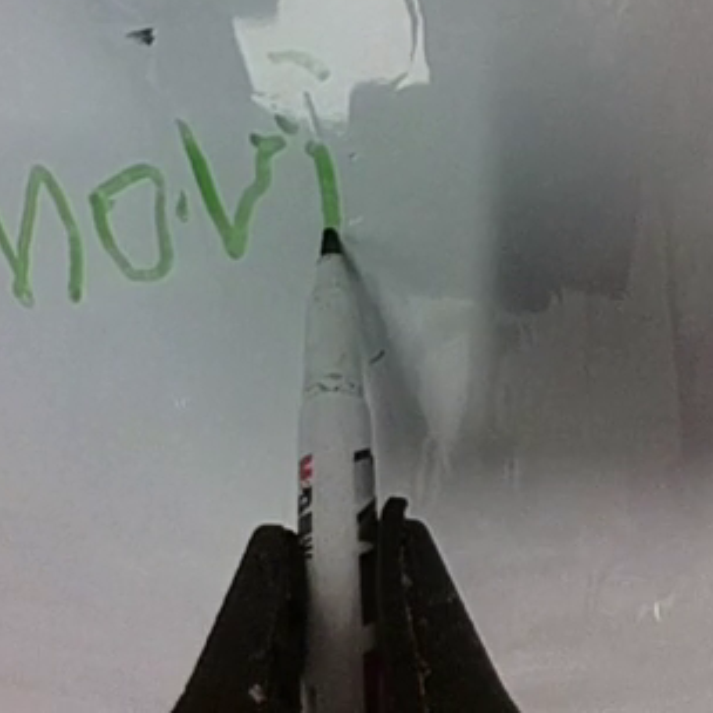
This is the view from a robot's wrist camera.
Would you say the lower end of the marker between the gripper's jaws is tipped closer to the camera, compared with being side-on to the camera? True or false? True.
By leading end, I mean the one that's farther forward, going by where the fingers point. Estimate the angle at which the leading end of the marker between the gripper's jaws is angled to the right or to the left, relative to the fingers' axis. 0°.
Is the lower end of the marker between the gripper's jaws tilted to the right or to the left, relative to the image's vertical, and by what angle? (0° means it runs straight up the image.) 1° right.
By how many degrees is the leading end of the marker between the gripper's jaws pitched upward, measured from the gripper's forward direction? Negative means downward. -5
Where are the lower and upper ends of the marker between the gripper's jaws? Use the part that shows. (344, 712) and (333, 230)
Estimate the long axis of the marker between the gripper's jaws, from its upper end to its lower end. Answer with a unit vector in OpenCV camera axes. [0.03, 0.59, -0.81]
